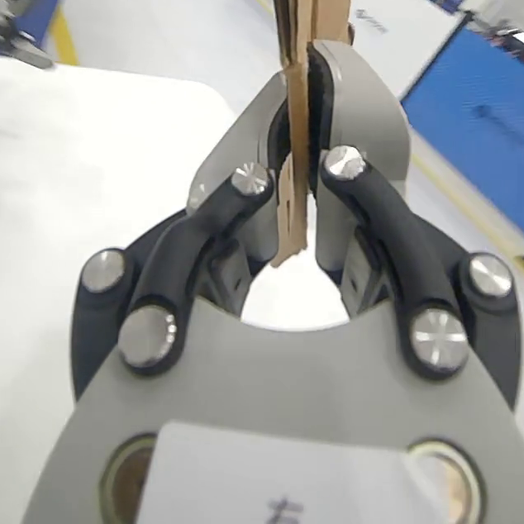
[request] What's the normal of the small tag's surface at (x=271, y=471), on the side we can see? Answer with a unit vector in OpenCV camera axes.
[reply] (-0.06, -0.59, -0.81)
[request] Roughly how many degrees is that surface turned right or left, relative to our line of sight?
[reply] 3° left
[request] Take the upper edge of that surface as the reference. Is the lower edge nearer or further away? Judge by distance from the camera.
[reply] nearer
